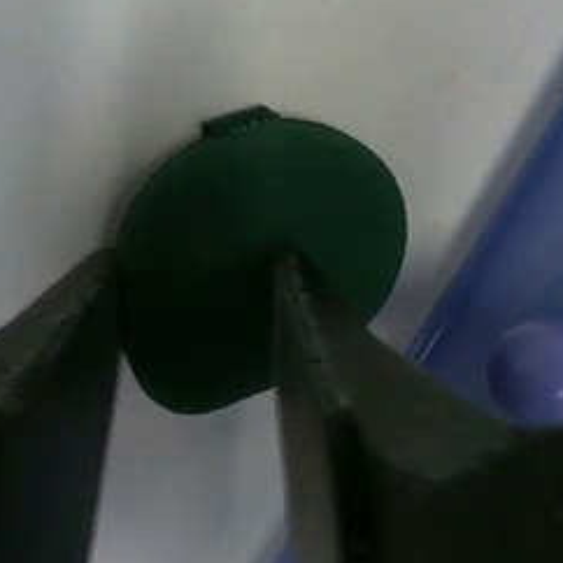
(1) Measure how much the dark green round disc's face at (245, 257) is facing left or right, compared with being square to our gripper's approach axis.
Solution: 15° right
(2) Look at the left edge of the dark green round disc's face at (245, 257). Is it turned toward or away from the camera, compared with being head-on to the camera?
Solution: toward
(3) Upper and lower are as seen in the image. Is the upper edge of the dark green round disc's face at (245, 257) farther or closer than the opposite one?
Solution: closer
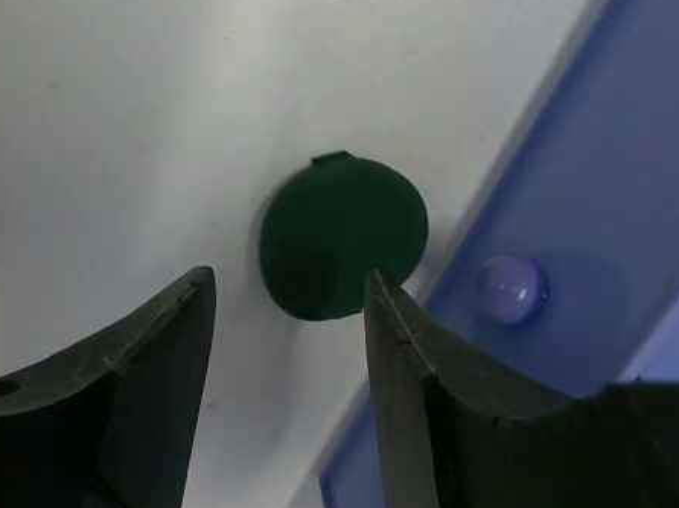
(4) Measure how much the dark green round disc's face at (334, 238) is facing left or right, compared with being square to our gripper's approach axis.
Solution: 13° right
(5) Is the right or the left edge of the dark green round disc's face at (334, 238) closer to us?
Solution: left
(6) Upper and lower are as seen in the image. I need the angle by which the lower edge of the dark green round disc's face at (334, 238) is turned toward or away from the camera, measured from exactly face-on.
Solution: 23° away
